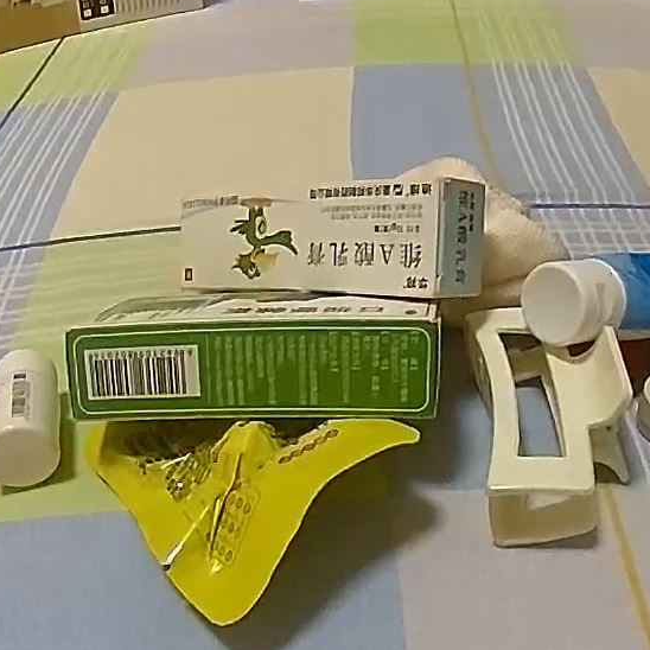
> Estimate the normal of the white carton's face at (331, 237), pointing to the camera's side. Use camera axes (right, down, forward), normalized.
(-0.67, 0.04, -0.74)
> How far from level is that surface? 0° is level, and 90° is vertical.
62°
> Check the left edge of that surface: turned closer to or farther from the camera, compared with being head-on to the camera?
Farther from the camera
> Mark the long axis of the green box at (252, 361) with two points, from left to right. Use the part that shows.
(66, 378) and (439, 352)
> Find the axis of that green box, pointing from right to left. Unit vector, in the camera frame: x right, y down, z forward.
(-0.99, 0.05, 0.14)
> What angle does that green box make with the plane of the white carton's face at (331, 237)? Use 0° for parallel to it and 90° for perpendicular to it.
34°
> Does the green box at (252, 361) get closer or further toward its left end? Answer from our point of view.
Further
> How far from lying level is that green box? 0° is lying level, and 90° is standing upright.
4°
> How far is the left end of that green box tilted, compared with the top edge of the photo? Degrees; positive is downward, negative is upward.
4
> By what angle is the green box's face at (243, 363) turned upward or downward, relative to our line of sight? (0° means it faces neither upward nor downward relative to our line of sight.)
8° downward
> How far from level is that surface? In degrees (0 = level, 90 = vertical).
57°
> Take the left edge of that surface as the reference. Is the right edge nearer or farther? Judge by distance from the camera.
Nearer
